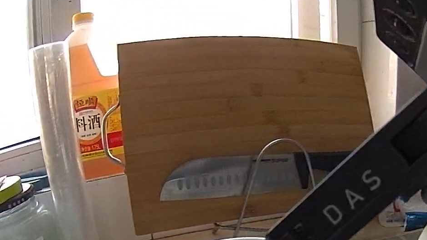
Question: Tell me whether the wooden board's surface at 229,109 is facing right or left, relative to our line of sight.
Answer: right

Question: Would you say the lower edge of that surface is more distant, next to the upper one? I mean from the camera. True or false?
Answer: false

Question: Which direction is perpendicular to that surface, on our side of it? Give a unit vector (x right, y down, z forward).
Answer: (0.19, -0.29, -0.94)

